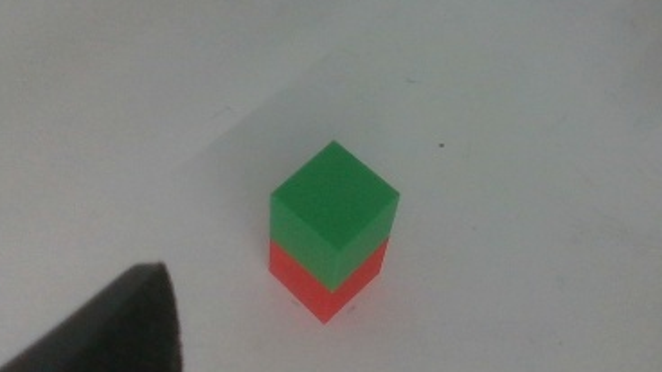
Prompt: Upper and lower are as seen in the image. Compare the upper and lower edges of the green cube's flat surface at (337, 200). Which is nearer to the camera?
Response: the lower edge

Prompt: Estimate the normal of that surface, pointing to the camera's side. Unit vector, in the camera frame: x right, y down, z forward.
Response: [0.07, -0.44, -0.90]

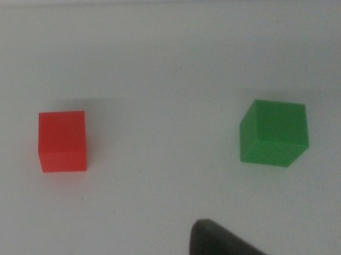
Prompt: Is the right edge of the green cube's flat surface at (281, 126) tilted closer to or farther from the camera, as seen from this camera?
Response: farther from the camera

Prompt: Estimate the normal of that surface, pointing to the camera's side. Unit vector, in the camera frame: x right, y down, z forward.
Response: [0.11, -0.52, -0.85]

